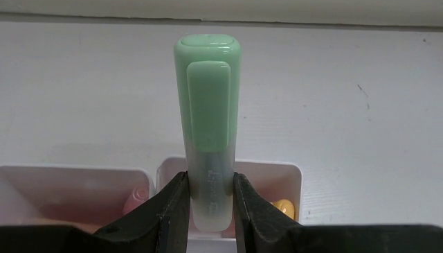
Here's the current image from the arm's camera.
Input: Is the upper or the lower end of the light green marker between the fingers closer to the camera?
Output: Upper
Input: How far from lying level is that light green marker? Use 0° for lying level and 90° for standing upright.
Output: 68°
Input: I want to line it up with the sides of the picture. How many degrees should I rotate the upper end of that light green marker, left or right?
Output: Turn it 1° right
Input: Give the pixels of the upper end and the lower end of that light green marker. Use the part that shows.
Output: (208, 34) and (210, 231)
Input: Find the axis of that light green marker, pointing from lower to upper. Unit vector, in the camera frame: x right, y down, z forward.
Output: x=0.02, y=-0.78, z=-0.63
